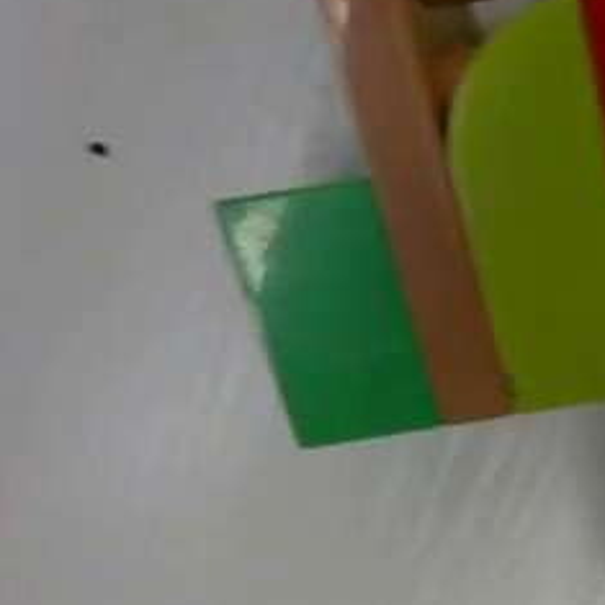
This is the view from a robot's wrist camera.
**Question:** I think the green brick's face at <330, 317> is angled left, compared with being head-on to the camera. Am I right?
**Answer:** yes

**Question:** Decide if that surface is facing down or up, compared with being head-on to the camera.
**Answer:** down

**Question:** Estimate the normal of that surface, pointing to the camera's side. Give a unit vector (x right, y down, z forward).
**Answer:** x=-0.40, y=0.16, z=-0.90

